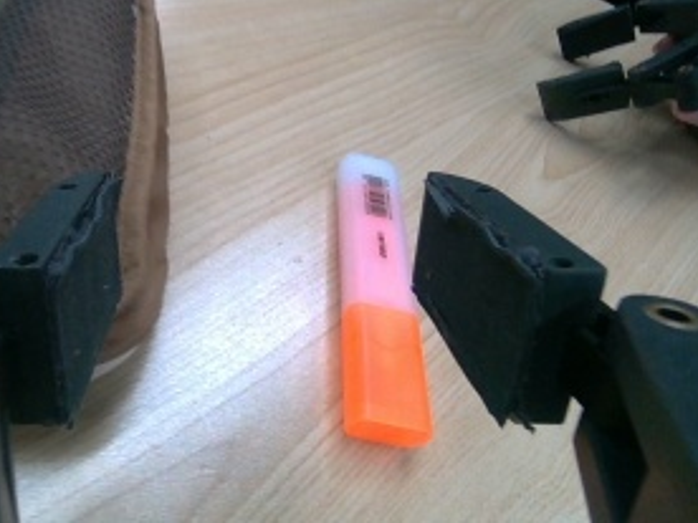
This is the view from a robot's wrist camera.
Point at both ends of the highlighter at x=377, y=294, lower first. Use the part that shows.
x=391, y=445 and x=363, y=153
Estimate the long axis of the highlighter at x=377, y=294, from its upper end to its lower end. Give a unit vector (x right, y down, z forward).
(0.04, 0.76, -0.65)
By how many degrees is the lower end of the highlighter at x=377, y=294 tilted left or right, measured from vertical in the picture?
5 degrees right.
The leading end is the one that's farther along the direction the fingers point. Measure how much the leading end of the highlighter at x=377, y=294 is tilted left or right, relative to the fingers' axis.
7 degrees right.
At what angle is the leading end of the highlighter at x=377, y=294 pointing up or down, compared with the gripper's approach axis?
28 degrees up.
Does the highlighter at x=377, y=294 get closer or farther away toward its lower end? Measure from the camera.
Closer.
